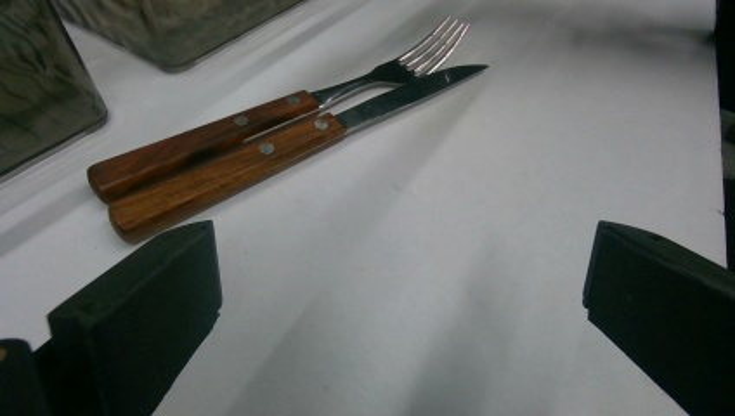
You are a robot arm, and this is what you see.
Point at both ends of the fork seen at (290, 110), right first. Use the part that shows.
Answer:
(473, 40) and (91, 187)
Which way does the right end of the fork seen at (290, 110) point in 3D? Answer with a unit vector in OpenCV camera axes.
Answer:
x=0.73, y=-0.45, z=0.52
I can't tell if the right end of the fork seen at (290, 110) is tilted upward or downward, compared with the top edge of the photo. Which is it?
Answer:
upward
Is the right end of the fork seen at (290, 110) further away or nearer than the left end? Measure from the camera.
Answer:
further away
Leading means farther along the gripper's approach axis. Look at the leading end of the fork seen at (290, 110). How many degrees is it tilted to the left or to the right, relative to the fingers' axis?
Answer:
49° to the right
